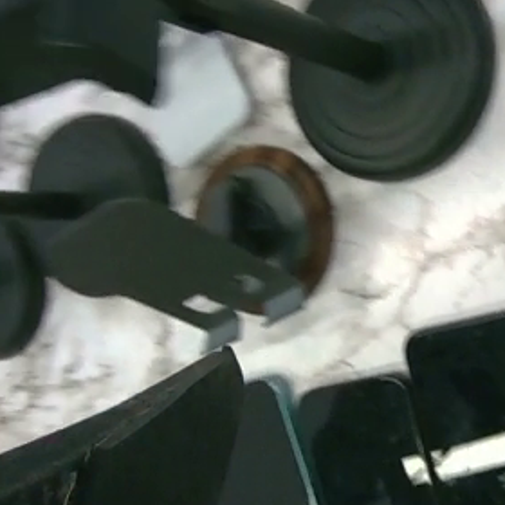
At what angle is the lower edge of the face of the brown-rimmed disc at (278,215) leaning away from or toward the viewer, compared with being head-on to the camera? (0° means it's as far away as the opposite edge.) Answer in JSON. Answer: {"direction": "toward", "degrees": 6}
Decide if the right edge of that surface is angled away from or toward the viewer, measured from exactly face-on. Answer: toward
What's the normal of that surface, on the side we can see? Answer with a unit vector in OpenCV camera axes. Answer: [-0.53, -0.04, -0.85]
